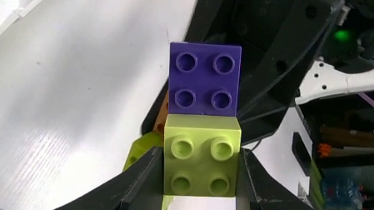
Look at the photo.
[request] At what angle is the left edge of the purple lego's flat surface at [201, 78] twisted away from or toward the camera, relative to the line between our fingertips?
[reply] 2° toward
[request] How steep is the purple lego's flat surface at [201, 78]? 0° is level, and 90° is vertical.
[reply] 59°
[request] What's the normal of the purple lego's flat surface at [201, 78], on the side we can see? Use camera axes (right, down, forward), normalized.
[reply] x=-0.03, y=0.14, z=-0.99
